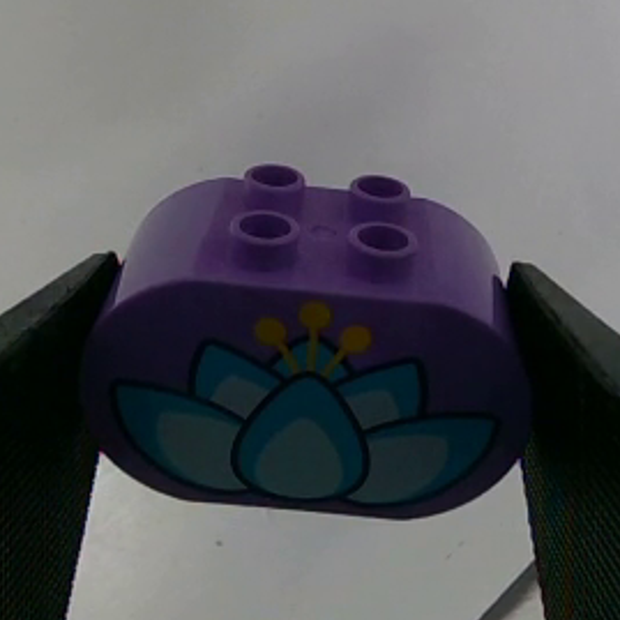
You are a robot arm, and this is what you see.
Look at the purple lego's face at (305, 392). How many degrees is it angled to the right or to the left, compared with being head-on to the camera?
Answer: 5 deg left
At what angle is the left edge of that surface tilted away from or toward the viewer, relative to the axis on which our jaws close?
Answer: 1 deg away
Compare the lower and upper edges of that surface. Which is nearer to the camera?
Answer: upper
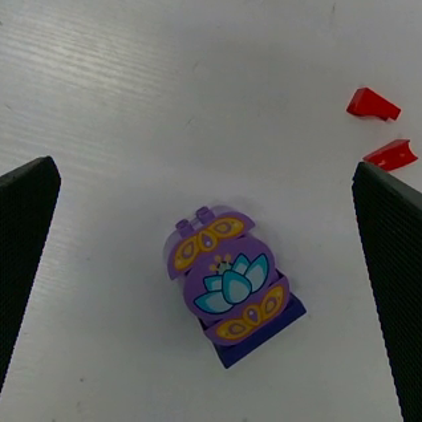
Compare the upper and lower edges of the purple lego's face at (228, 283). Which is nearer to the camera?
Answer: upper
